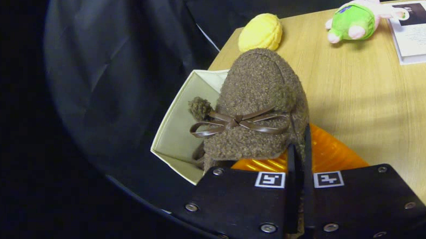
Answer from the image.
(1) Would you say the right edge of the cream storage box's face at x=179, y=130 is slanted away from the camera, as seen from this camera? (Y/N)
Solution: Y
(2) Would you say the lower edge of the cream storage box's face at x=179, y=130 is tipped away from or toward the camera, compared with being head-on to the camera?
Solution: Away
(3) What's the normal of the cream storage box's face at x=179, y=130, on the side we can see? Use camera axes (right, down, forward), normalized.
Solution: [0.48, 0.27, -0.83]
